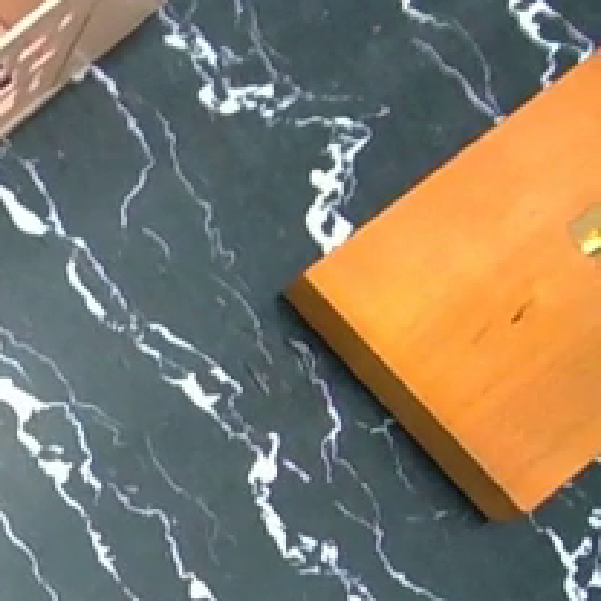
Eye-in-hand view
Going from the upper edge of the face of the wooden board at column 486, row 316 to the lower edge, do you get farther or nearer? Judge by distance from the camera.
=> Nearer.
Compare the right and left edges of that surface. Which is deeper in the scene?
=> The right edge.
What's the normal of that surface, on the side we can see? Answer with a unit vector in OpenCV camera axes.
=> x=0.44, y=-0.36, z=-0.82
